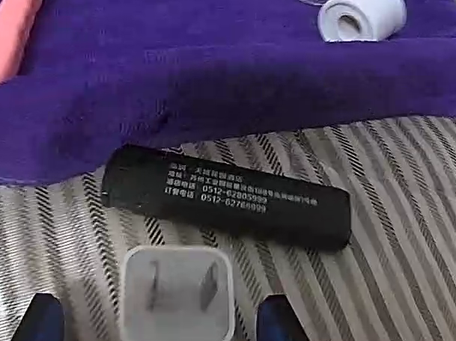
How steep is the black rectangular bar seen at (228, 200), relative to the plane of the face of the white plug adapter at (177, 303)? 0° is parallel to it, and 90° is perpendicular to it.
0°
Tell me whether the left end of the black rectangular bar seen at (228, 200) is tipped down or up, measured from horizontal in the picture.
Up
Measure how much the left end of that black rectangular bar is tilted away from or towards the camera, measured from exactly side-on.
7° towards the camera
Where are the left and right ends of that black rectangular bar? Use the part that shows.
(103, 172) and (353, 227)
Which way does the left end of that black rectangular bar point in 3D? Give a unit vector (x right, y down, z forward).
(-0.97, -0.21, -0.10)
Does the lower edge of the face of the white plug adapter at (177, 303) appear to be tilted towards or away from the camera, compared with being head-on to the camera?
Towards the camera
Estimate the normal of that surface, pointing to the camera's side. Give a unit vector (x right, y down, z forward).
(0.20, -0.52, -0.83)
